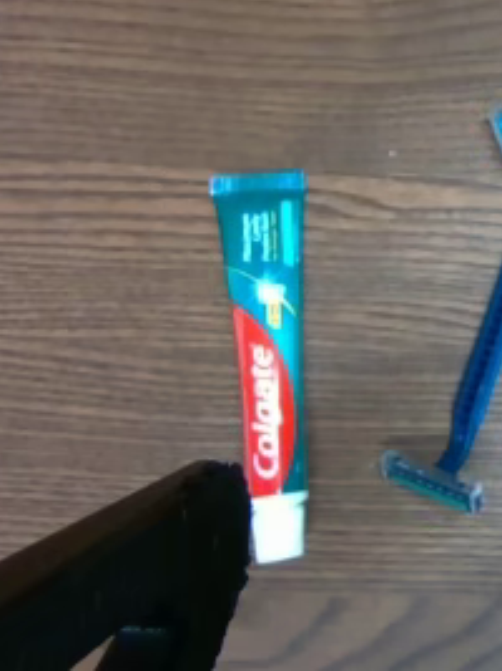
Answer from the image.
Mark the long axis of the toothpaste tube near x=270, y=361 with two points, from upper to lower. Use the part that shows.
x=257, y=173 and x=285, y=559

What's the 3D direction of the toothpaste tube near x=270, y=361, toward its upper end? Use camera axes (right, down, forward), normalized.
x=-0.09, y=-0.97, z=0.21

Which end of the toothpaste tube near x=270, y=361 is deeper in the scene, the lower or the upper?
upper

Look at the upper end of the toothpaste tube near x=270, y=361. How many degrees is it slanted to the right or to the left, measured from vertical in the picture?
left by 4°

